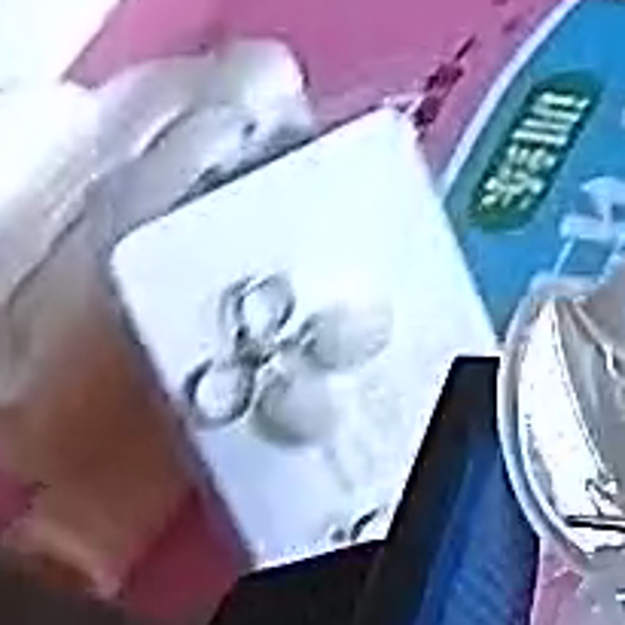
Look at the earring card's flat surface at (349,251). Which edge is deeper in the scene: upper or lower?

lower

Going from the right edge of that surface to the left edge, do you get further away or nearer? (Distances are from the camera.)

nearer

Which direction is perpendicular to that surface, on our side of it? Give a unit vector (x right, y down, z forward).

[0.27, 0.23, -0.94]

